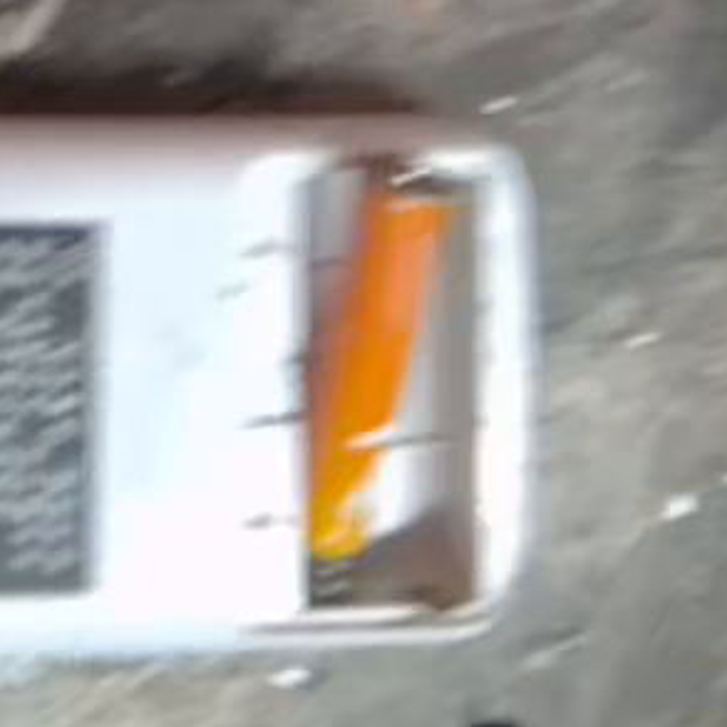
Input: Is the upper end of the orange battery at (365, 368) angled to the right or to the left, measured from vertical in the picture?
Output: To the right.
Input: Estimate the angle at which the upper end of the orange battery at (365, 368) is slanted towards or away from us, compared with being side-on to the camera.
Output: 7 degrees towards us.
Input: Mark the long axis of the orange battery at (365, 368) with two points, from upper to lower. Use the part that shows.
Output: (407, 179) and (320, 565)
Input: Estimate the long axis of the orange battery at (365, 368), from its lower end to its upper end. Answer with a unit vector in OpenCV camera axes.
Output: [0.26, -0.96, -0.12]
